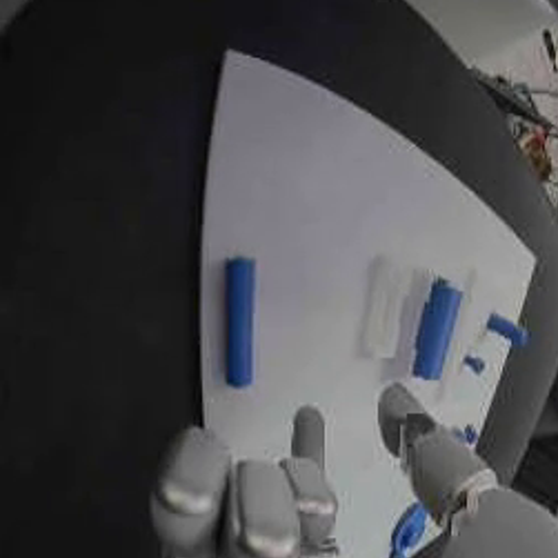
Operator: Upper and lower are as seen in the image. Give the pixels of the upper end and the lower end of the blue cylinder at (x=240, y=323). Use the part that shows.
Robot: (x=241, y=258) and (x=240, y=386)
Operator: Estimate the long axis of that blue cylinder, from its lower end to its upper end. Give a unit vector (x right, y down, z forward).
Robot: [0.07, -0.99, -0.10]
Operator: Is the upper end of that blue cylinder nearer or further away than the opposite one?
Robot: Nearer.
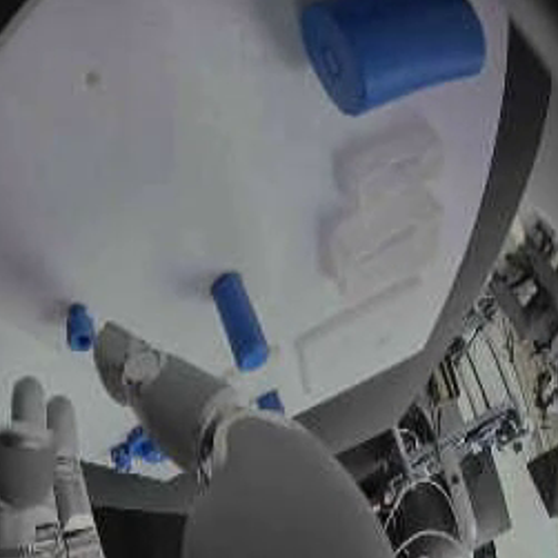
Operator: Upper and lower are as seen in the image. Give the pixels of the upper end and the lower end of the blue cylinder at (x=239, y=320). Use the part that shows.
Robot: (x=221, y=275) and (x=256, y=366)
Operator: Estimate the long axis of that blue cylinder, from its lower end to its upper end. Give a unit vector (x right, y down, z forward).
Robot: [-0.42, -0.70, 0.57]
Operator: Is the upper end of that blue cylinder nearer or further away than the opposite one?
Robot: Further away.
